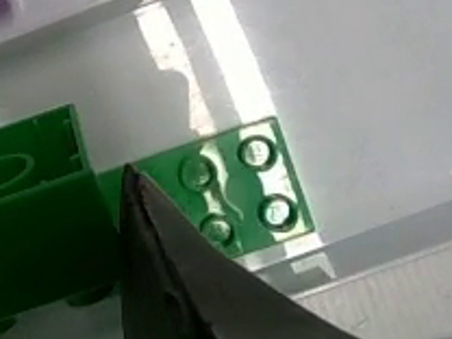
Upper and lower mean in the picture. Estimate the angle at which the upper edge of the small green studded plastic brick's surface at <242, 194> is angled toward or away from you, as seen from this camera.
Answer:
4° away
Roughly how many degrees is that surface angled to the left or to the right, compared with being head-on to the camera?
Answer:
14° right
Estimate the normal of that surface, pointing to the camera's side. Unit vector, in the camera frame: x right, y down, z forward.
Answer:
[0.22, -0.10, -0.97]
